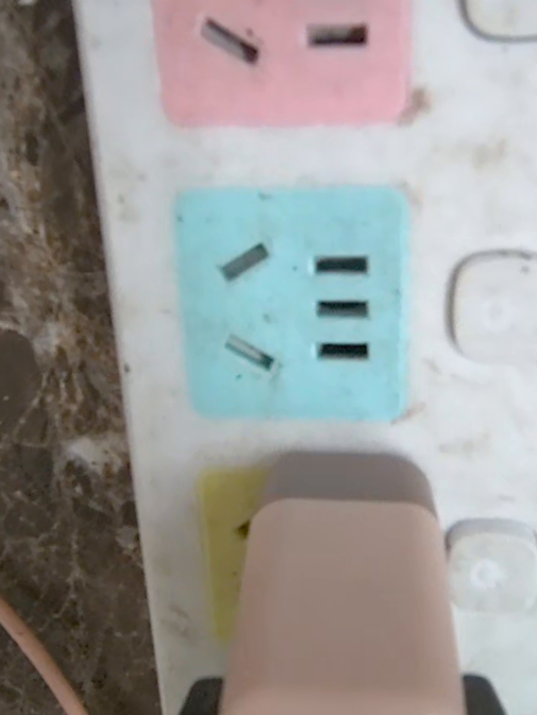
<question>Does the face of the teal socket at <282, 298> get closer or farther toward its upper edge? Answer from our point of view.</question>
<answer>Closer.</answer>
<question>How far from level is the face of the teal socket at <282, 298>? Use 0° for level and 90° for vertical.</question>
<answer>0°.</answer>
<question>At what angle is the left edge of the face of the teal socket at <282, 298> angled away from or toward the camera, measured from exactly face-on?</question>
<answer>9° away.</answer>
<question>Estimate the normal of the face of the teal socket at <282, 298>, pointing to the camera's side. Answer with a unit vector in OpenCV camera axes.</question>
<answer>(-0.16, 0.39, -0.91)</answer>
